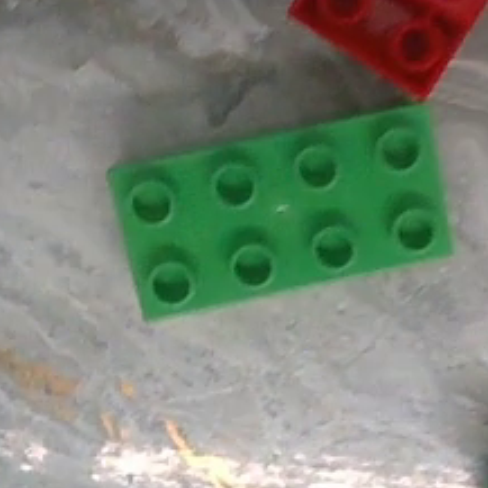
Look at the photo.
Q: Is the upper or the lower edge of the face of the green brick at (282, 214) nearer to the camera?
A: The upper edge
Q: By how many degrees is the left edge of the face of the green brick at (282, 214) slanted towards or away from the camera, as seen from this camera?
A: 0 degrees
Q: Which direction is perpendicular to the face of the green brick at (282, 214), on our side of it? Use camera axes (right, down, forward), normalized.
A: [-0.04, 0.18, -0.98]
